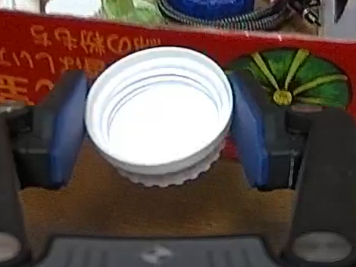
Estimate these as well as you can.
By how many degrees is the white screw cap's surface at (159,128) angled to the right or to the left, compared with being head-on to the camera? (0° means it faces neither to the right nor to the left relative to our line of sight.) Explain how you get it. Normal (right, down, forward): x=-0.03, y=-0.55, z=-0.83
Result: 4° left
